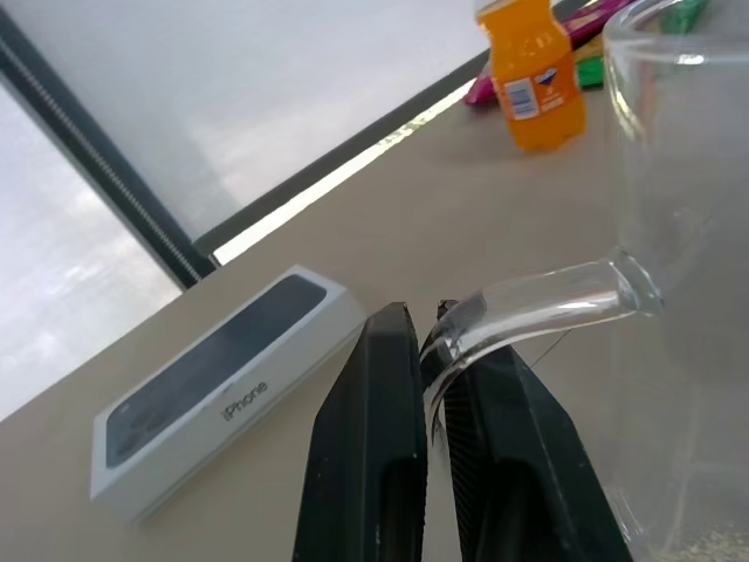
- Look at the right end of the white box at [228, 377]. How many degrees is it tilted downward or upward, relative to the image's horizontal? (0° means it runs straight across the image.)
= up by 40 deg
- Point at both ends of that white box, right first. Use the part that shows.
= [341, 283] and [87, 494]
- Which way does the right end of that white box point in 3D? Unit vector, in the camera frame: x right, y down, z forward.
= [0.73, -0.62, 0.28]
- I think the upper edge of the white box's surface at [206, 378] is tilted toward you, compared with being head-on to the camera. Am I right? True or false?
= false
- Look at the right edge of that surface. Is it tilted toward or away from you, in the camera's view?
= toward
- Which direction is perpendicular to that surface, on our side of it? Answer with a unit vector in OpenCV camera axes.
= [-0.46, -0.76, -0.46]
